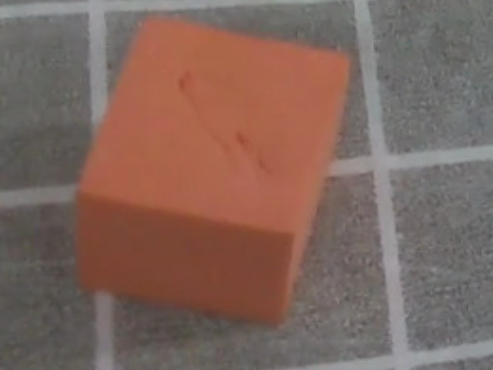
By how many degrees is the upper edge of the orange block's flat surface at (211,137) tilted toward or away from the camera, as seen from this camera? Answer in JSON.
{"direction": "away", "degrees": 30}
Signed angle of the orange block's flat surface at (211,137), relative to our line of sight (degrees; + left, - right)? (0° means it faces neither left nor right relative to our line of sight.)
-5
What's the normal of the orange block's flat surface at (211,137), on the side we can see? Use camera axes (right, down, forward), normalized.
(0.09, -0.48, -0.87)
